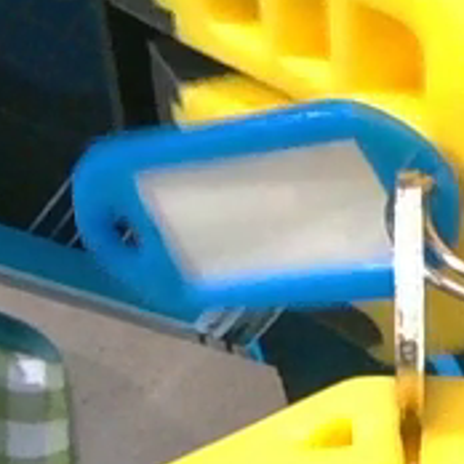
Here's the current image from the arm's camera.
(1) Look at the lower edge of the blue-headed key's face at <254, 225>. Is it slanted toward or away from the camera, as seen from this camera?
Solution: away
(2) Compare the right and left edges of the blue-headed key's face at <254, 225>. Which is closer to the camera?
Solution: right
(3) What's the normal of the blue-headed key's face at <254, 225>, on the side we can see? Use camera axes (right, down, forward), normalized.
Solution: x=-0.68, y=0.48, z=-0.56
